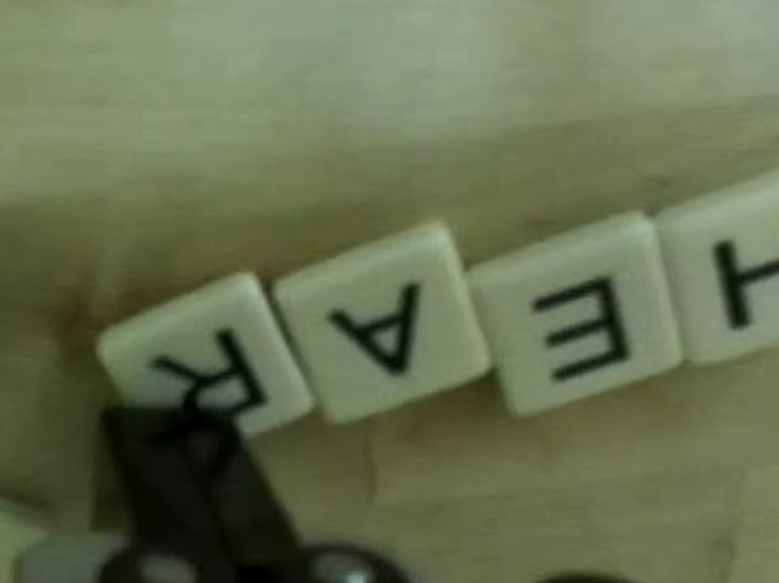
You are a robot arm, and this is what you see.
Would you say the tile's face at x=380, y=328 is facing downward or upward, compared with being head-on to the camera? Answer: down
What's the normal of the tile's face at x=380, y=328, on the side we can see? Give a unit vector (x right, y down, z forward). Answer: x=0.23, y=0.44, z=-0.87
